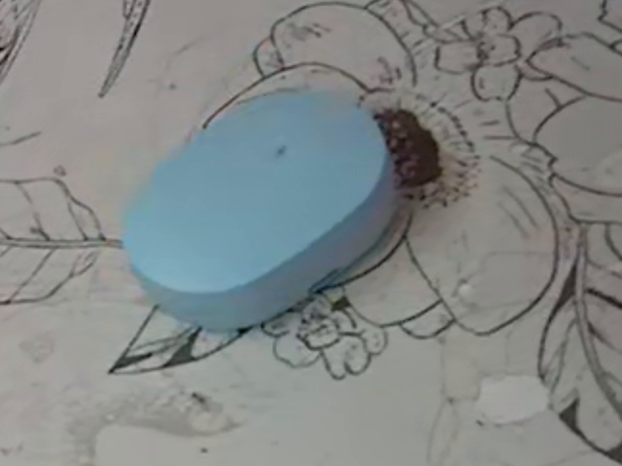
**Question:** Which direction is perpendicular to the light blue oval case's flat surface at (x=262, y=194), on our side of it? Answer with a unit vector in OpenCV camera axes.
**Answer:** (-0.14, -0.50, -0.85)

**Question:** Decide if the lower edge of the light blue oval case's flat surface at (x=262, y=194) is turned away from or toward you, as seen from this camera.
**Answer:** toward me

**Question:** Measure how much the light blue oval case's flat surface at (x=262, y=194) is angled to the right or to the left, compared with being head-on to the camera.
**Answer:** to the left by 11°

